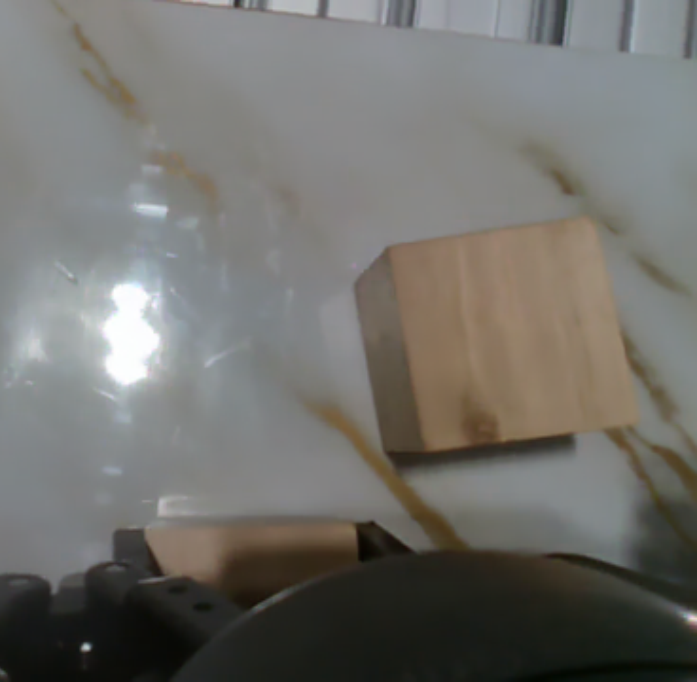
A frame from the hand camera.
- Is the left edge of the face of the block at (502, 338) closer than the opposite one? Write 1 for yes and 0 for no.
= 1
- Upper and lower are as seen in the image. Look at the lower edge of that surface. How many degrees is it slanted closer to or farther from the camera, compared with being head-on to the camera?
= Closer by 6 degrees
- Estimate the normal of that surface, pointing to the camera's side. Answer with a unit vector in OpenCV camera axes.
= (0.18, -0.10, -0.98)
